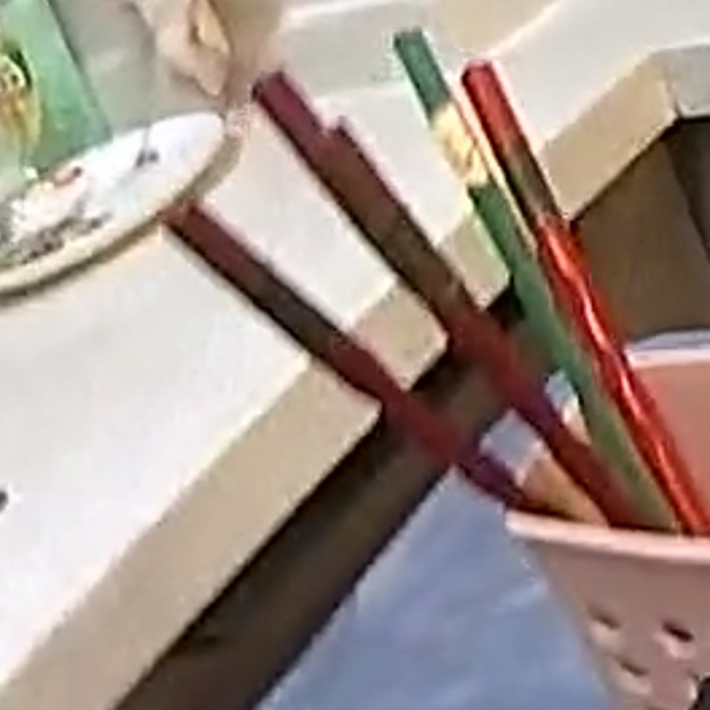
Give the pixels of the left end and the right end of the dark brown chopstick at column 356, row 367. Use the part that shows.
column 171, row 208 and column 546, row 521
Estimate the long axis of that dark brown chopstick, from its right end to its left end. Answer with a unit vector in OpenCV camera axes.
x=-0.72, y=-0.58, z=-0.39
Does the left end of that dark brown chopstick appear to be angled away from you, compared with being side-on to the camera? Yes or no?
no
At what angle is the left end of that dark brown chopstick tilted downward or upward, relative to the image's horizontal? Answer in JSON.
{"direction": "up", "degrees": 40}
